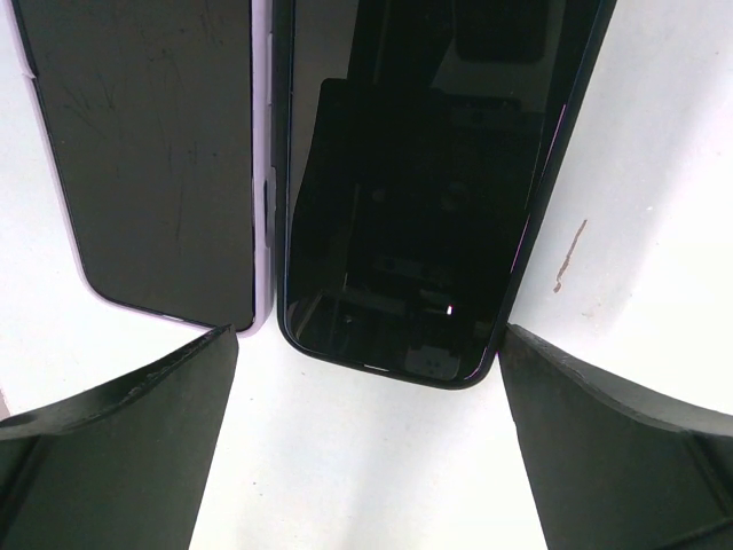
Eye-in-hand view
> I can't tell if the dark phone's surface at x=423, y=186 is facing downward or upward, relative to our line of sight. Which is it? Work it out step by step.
Normal (right, down, forward): (-0.19, 0.47, -0.86)
Result: downward
